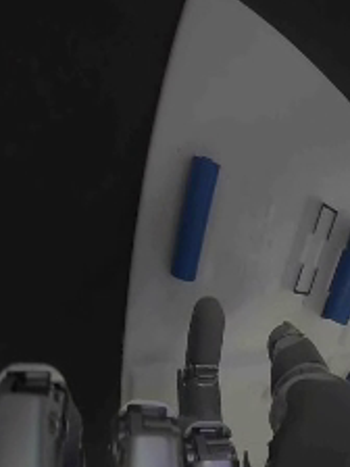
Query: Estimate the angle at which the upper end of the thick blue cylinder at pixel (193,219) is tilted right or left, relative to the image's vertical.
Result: 12° right
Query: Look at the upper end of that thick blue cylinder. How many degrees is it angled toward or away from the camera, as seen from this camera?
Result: 7° toward the camera
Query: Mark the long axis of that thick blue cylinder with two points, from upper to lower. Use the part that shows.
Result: (207,158) and (181,280)
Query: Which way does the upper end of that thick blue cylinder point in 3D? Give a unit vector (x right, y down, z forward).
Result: x=0.22, y=-0.96, z=-0.17
